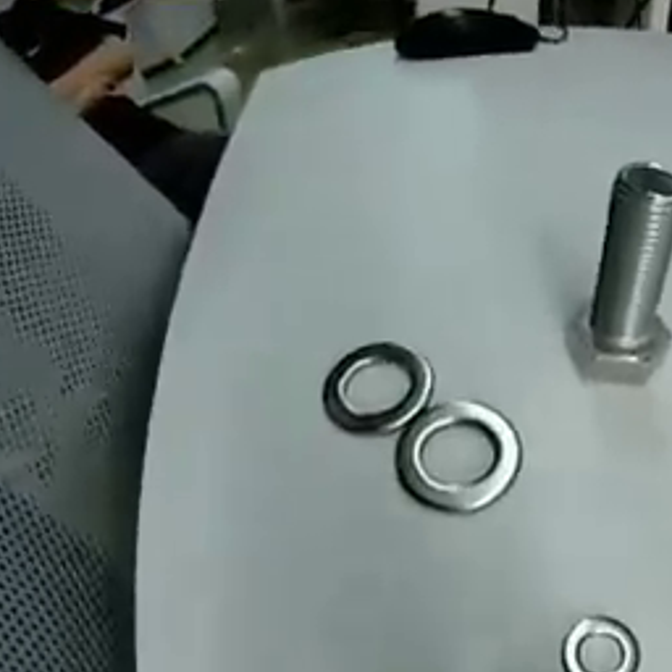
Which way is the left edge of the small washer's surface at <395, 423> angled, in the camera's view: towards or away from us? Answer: away
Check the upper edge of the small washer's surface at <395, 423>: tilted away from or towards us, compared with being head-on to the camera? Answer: away
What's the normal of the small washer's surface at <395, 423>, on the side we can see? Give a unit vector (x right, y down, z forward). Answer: [-0.25, -0.69, -0.68]
